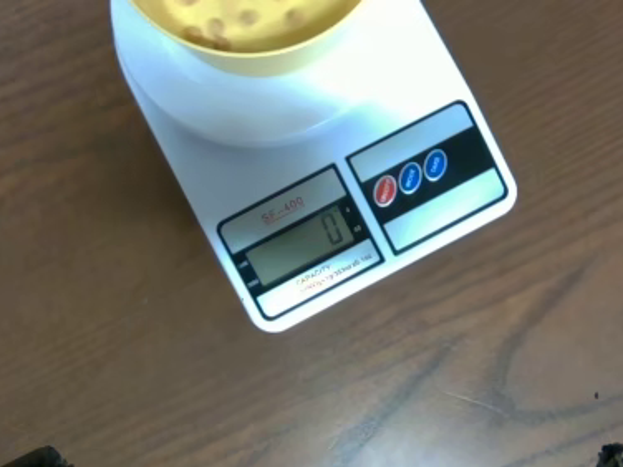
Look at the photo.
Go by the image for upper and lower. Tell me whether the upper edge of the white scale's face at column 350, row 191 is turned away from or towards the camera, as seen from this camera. away from the camera
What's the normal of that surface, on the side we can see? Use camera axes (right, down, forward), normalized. x=0.01, y=-0.09, z=-1.00
